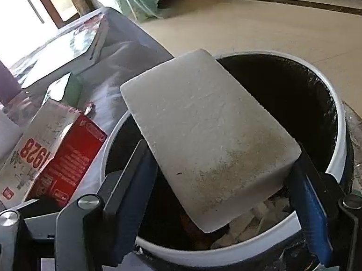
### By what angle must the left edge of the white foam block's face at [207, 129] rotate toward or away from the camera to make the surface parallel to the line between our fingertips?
turn it toward the camera by 8 degrees

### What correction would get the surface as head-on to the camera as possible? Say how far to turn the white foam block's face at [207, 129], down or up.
turn it down by 33 degrees

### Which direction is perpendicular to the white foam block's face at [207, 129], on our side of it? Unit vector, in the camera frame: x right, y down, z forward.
(-0.24, -0.52, -0.82)

